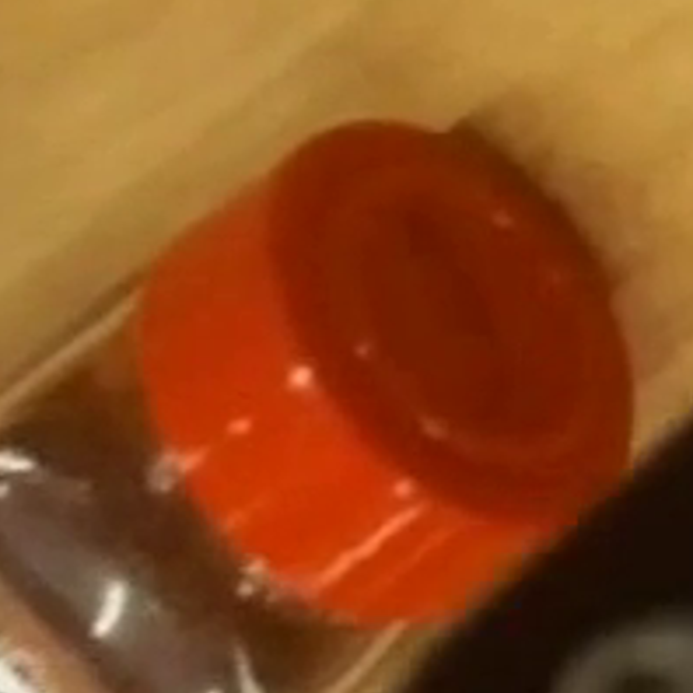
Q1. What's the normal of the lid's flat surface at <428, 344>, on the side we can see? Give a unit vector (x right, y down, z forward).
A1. (0.58, -0.50, -0.65)

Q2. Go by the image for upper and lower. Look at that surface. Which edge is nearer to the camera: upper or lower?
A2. the lower edge

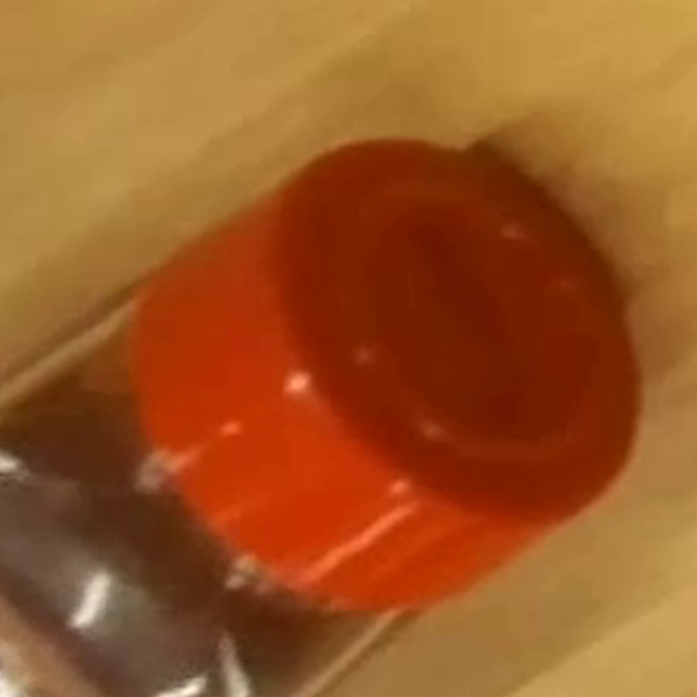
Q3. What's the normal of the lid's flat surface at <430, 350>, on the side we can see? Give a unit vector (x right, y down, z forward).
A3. (0.59, -0.47, -0.66)

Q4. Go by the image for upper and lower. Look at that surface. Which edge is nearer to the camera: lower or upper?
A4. the lower edge

